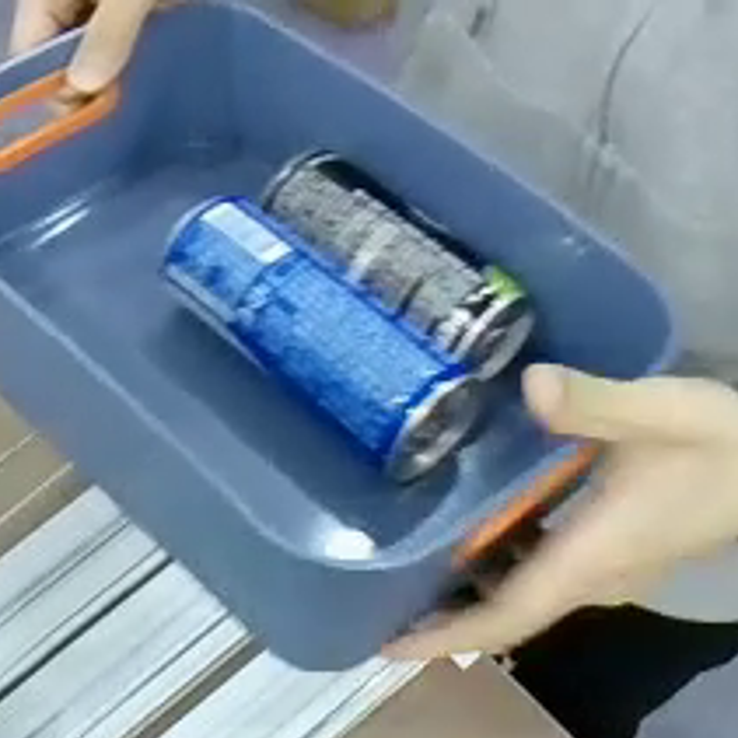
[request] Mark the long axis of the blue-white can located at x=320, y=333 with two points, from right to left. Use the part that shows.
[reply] x=456, y=450 and x=180, y=221
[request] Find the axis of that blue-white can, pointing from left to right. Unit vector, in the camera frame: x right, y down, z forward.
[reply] x=0.72, y=0.62, z=-0.31
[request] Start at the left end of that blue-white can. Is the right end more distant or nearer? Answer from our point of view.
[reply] nearer
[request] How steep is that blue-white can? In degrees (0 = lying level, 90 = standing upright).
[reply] 3°
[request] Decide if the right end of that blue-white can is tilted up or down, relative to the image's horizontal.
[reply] down
